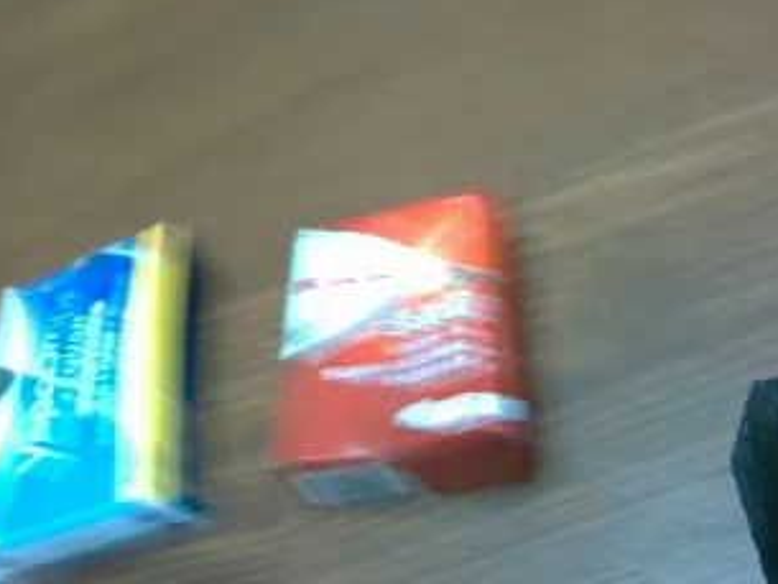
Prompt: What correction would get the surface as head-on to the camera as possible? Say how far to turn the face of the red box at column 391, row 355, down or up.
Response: turn it 30° down

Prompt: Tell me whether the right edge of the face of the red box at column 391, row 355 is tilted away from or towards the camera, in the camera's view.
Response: towards

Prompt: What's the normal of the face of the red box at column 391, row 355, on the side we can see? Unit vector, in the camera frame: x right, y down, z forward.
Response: x=-0.39, y=-0.52, z=-0.76

